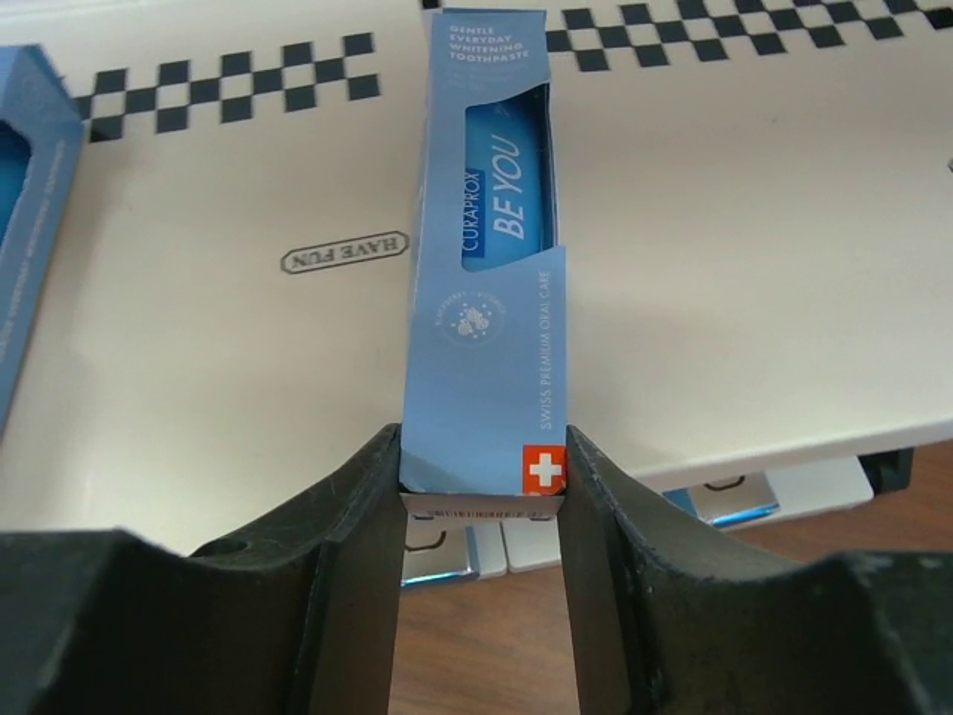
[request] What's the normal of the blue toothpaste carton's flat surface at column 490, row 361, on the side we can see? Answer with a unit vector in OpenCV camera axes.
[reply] (0.02, -0.39, -0.92)
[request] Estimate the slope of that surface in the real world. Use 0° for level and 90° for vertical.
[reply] 4°
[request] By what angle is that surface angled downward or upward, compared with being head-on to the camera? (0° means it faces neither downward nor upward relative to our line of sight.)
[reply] Up by 23°
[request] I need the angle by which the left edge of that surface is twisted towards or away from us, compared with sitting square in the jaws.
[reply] Towards by 2°
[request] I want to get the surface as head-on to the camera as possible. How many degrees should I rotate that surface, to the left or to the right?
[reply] Turn it left by 2°
